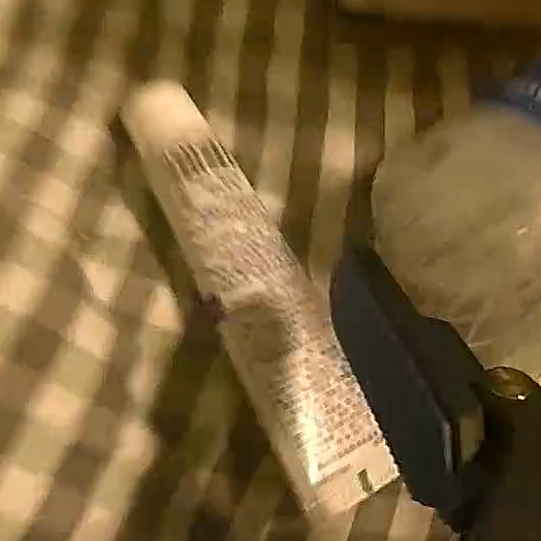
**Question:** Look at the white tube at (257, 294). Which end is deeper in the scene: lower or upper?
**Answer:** the upper end

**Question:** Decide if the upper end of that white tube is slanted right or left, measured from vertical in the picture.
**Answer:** left

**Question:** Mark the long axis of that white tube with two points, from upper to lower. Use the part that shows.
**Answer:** (146, 84) and (364, 501)

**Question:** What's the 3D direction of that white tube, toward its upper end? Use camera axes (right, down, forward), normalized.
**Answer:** x=-0.47, y=-0.86, z=0.22

